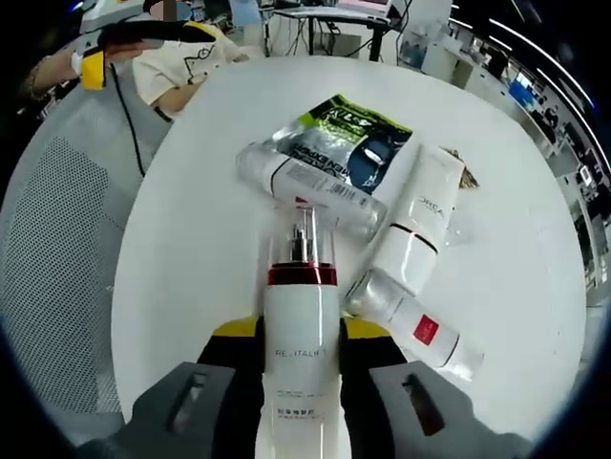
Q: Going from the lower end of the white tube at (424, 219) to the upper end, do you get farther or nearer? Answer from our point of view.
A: Farther
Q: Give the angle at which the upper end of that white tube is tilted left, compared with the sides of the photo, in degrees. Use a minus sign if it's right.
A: -20
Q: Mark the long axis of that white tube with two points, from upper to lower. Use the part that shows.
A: (444, 149) and (394, 285)
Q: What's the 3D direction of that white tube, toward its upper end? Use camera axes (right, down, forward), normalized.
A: [0.61, -0.67, 0.43]
